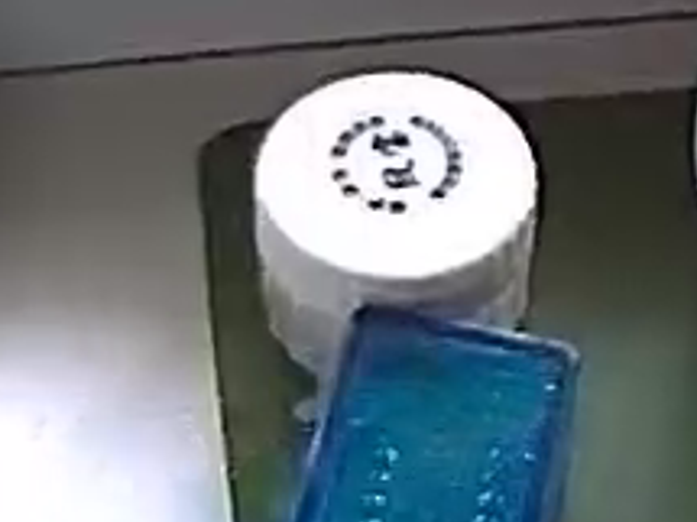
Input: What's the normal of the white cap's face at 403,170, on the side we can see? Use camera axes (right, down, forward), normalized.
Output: (0.00, -0.63, -0.78)
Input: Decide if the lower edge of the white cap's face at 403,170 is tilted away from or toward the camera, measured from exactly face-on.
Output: Toward.
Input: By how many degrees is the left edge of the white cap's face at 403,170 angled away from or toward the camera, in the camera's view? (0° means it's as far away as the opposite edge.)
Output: Toward by 2°.
